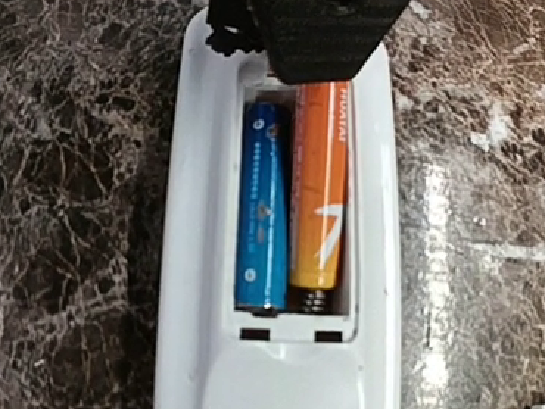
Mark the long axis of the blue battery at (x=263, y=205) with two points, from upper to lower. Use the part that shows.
(x=262, y=102) and (x=264, y=309)
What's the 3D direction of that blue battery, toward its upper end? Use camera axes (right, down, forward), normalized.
x=-0.01, y=-0.95, z=0.30
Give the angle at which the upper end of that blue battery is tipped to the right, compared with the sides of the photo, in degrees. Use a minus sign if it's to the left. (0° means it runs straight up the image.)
0
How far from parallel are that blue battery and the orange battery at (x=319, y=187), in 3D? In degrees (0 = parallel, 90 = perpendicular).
8°
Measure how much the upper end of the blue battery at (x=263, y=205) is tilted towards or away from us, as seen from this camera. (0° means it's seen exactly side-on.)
away from us by 18°
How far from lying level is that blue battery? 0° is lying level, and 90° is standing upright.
1°
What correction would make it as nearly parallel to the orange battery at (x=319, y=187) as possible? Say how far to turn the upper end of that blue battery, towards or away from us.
turn it towards us by 7°
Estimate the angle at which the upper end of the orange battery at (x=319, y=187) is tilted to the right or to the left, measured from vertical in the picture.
to the right by 3°
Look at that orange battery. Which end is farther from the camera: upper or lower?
the upper end
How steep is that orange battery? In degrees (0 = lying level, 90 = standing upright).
8°
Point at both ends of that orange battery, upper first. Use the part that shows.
(x=324, y=81) and (x=313, y=292)
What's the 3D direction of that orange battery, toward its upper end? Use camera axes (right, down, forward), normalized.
x=0.07, y=-0.98, z=0.19
